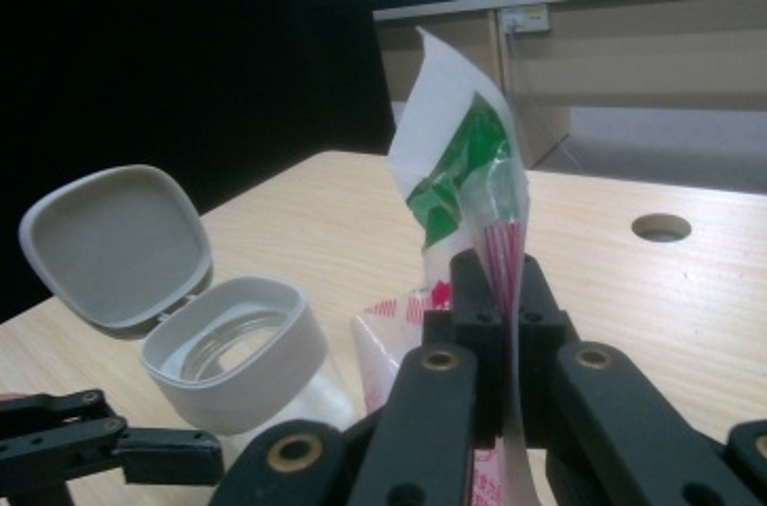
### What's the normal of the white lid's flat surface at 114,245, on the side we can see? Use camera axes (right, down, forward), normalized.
[0.81, 0.16, -0.56]

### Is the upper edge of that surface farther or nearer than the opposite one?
Nearer

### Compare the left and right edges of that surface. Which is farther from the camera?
Right

